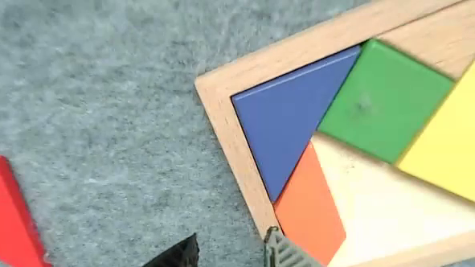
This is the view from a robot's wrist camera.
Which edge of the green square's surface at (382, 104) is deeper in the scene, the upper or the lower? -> The lower edge.
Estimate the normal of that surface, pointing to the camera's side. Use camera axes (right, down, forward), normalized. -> [0.00, 0.36, -0.93]
